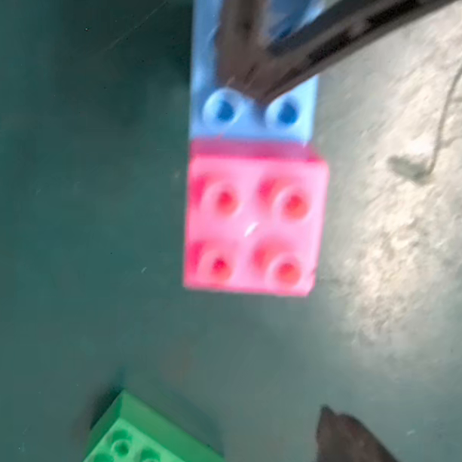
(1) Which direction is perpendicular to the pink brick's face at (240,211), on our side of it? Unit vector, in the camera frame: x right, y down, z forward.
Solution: x=0.05, y=0.30, z=-0.95
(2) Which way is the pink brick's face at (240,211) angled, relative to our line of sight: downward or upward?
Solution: down
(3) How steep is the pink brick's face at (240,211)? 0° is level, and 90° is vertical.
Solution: 7 degrees
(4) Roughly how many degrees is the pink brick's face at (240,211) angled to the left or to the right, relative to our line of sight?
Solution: right by 4 degrees
